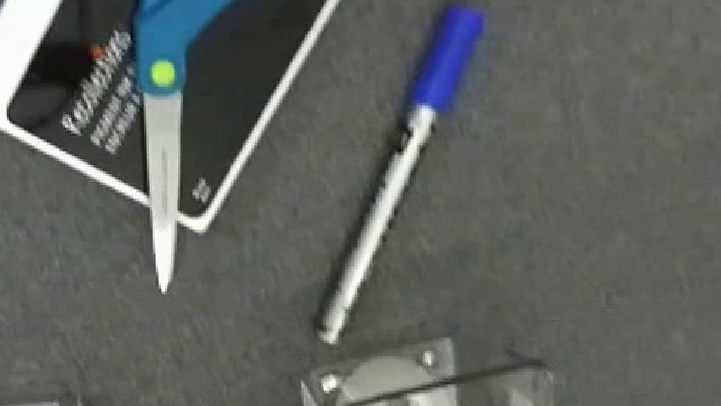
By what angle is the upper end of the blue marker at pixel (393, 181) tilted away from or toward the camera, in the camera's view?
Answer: 9° toward.
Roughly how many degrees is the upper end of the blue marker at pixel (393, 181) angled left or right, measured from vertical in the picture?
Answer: 23° right.
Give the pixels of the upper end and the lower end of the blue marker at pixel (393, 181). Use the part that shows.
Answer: (468, 7) and (325, 342)
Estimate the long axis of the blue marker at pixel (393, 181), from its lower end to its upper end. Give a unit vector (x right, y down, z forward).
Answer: (0.37, -0.91, -0.18)
